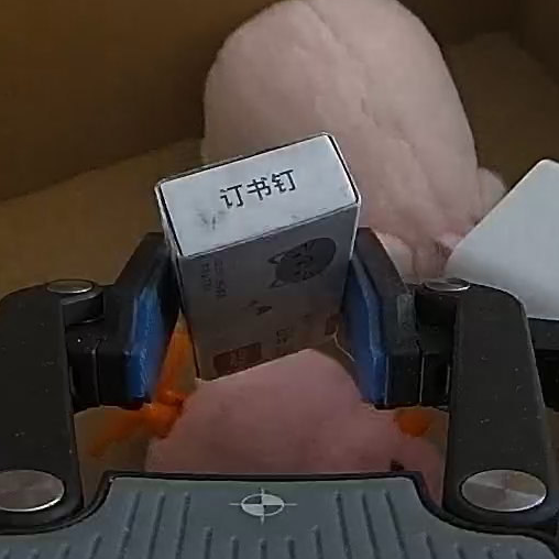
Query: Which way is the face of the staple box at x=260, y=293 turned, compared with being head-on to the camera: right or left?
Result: right
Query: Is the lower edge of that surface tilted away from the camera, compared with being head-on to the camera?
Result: yep
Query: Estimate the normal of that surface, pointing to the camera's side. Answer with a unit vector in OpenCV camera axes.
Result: x=0.33, y=0.77, z=-0.54
